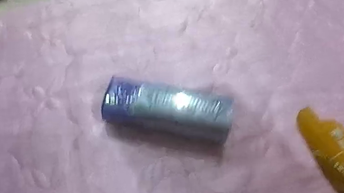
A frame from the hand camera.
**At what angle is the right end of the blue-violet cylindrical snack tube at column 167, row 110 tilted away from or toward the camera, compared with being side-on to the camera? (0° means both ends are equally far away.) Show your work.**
Ends: right column 231, row 125; left column 102, row 98
Axis, left to right (right, down, forward): x=0.98, y=0.20, z=-0.06
Result: 4 degrees toward the camera

